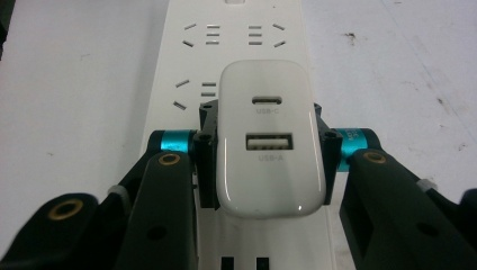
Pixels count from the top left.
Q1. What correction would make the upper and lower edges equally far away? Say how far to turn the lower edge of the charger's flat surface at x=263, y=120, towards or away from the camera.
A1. Turn it away from the camera by 29 deg

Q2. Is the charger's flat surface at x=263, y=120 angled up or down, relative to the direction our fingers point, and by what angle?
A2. Up by 44 deg

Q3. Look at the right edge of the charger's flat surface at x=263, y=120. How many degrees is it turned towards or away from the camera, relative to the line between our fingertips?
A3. Towards the camera by 1 deg

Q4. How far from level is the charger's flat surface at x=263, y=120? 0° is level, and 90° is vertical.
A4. 1 deg

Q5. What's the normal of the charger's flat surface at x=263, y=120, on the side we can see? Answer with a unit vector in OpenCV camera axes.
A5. (-0.02, -0.43, -0.90)

